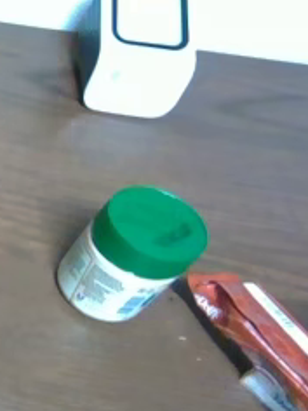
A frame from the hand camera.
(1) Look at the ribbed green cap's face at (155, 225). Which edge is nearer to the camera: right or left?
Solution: left
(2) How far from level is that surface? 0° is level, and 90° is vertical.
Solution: 2°
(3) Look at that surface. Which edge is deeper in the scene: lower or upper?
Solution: upper
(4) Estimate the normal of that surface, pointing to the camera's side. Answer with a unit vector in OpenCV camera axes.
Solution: x=0.46, y=-0.62, z=-0.64
